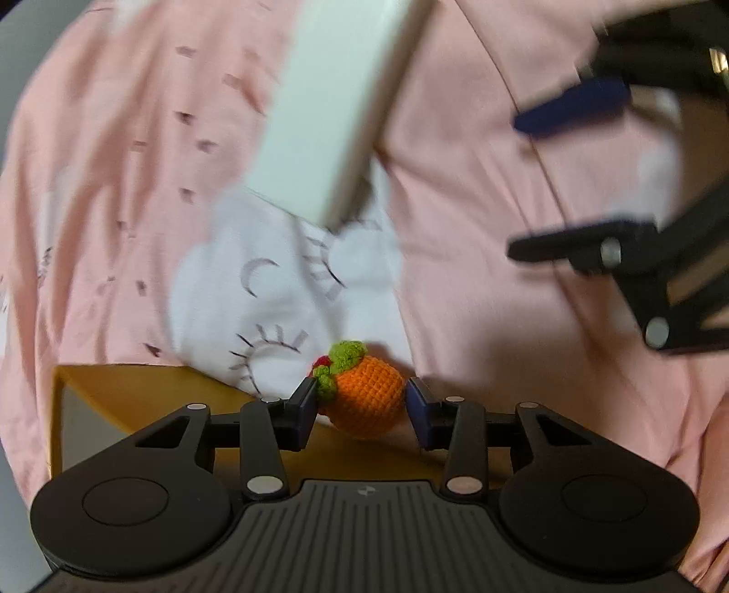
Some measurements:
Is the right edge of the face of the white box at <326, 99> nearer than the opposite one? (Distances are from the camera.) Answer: yes
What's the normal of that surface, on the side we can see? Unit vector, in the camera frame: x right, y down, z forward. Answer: [-0.38, 0.32, -0.87]
